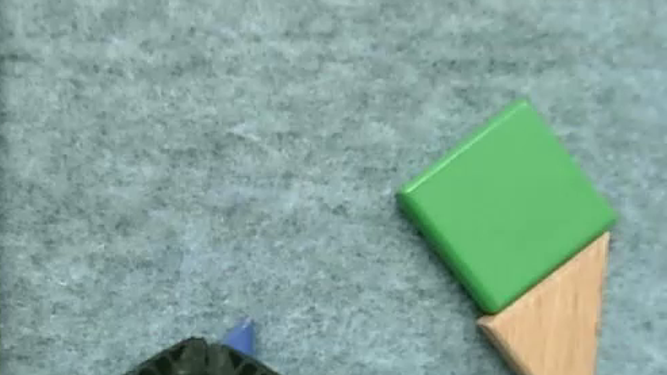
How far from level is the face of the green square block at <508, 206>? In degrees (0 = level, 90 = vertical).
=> 1 degree
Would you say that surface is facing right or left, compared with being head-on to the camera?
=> Right
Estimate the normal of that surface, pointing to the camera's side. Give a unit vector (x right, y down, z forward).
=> [0.14, -0.12, -0.98]
